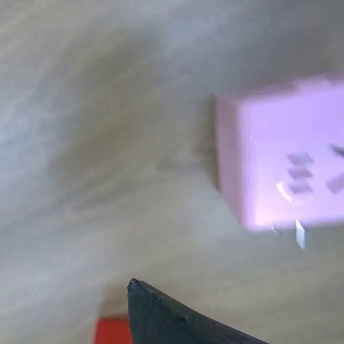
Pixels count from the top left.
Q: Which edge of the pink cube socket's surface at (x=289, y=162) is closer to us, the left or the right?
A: left
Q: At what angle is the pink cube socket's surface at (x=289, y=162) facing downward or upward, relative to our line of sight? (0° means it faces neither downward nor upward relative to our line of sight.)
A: down by 13 degrees
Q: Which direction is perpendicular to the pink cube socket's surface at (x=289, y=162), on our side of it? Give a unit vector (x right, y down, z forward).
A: [0.07, 0.22, -0.97]
